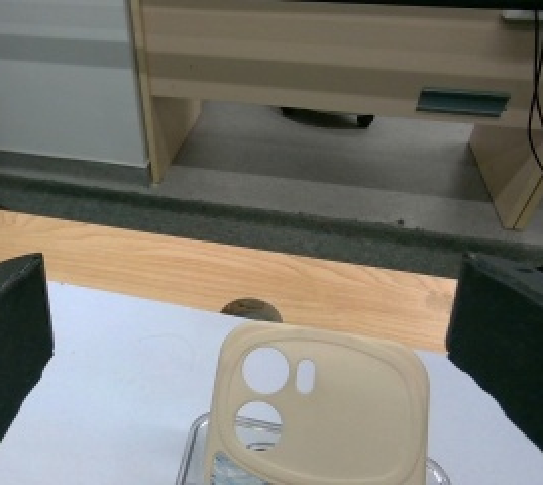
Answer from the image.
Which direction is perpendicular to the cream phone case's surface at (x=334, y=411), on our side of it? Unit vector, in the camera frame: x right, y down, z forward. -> (-0.01, -0.28, -0.96)
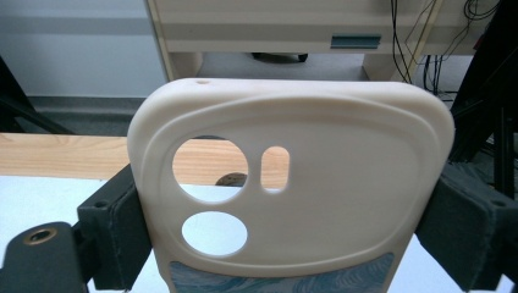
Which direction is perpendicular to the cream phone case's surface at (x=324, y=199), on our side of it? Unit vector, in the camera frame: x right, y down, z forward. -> (0.03, 0.39, -0.92)
